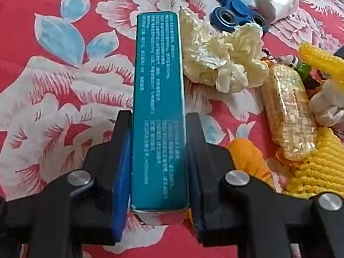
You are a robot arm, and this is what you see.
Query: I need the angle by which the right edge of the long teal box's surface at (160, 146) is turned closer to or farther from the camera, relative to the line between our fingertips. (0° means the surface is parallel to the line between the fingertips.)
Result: closer by 3 degrees
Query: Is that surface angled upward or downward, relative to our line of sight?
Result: up
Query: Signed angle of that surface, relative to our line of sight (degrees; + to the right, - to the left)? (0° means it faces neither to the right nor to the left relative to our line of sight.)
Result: -3
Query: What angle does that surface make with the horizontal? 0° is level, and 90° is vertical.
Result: 25 degrees
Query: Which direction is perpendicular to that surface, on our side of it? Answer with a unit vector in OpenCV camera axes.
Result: (-0.01, -0.33, -0.94)
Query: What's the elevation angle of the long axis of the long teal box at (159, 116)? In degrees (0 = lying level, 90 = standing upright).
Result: 3 degrees
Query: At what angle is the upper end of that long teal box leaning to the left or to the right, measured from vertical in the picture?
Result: left by 1 degree
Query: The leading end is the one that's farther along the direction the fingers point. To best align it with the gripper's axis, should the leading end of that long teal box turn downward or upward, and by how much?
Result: turn it down by 38 degrees
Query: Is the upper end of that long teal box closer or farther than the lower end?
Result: farther
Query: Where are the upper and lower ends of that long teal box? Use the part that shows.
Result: (158, 11) and (162, 221)
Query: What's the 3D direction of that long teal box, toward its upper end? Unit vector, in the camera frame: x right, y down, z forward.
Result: (-0.04, -0.94, 0.35)
